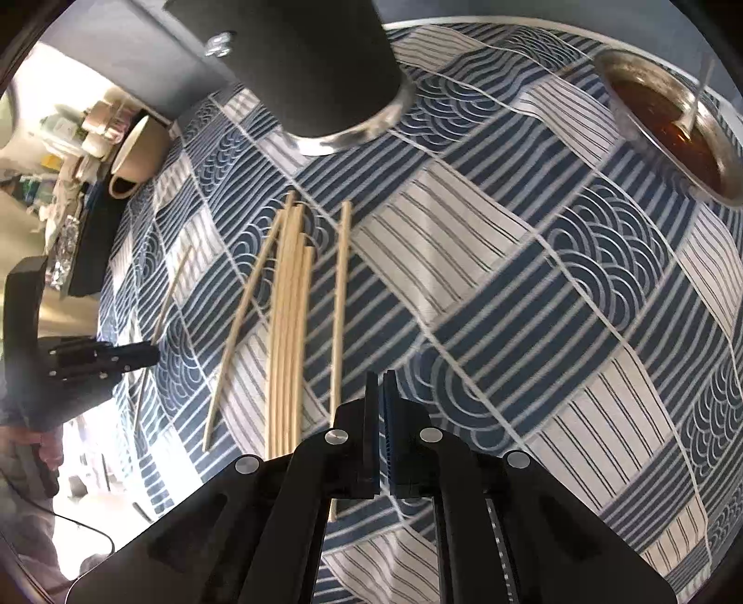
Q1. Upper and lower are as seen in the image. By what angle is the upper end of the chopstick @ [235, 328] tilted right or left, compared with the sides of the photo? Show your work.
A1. Ends: upper [283, 209]; lower [204, 452]
Result: right by 18°

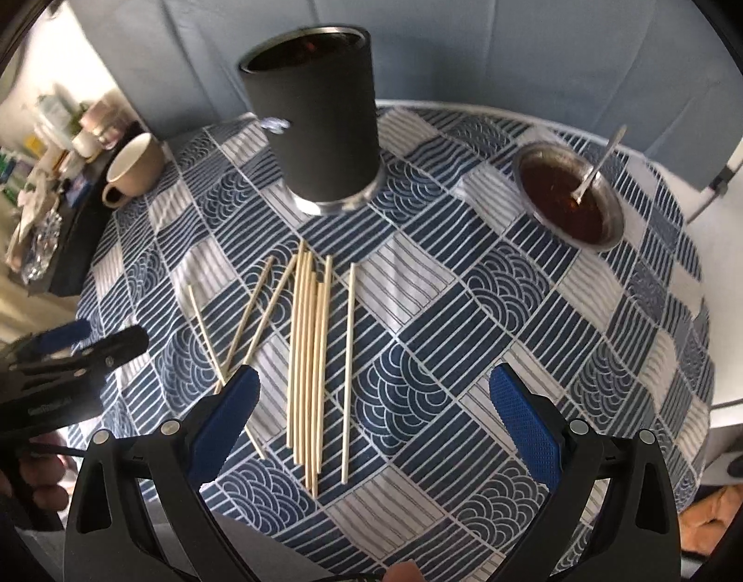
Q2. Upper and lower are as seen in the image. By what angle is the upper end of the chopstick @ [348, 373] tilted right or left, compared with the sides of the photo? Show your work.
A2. Ends: upper [353, 262]; lower [345, 483]
Result: right by 2°

